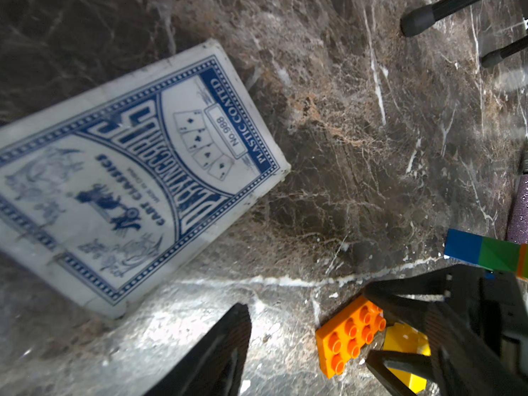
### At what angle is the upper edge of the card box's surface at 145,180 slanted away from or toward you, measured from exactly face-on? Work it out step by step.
Normal (right, down, forward): [0.41, 0.17, -0.89]
Result: Toward me by 7°

